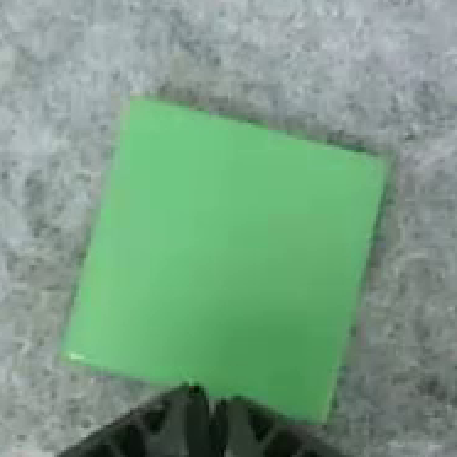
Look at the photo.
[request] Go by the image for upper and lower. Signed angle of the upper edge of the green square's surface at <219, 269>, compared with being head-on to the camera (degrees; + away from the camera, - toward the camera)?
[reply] 2
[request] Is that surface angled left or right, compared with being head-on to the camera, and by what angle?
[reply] right by 5°
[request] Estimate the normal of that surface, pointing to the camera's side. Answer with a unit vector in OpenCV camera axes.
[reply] (0.09, -0.06, -0.99)
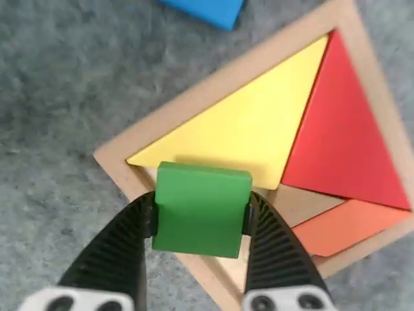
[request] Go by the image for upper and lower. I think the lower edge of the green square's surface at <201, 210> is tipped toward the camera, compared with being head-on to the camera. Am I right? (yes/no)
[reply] no
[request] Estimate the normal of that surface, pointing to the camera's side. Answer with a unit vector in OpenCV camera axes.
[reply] (0.05, 0.27, -0.96)
